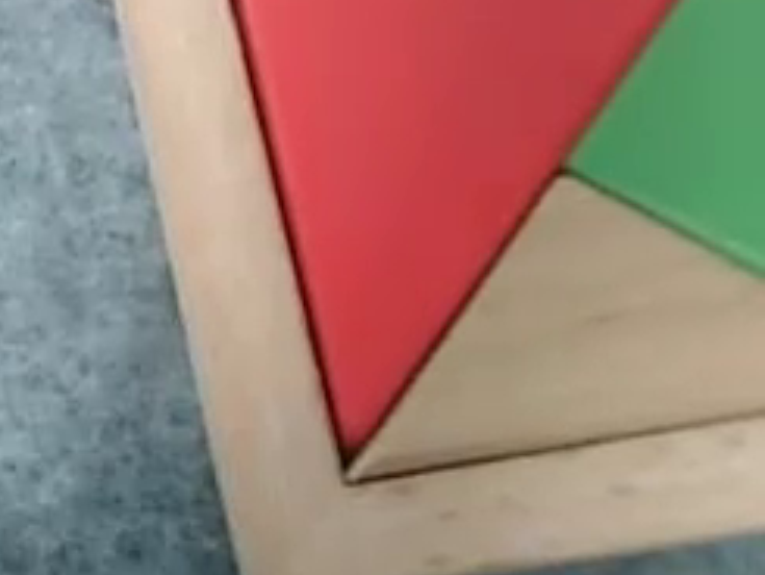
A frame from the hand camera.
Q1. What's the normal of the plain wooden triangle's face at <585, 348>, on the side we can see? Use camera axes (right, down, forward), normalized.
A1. [0.14, -0.23, -0.96]

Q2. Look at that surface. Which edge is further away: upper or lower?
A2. The upper edge.

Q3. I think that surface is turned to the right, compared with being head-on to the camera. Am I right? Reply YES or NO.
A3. YES

